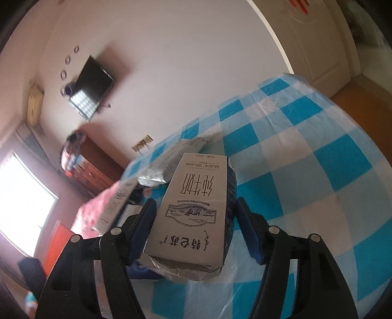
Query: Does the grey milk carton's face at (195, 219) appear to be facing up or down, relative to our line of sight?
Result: Up.
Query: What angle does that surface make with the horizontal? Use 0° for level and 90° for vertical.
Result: 36 degrees.
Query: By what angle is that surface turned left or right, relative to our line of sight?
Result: Left by 2 degrees.
